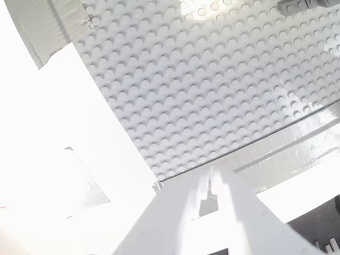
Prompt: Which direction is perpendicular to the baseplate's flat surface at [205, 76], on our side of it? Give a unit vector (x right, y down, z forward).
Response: [0.01, 0.46, -0.89]

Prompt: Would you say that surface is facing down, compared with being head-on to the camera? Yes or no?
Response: yes

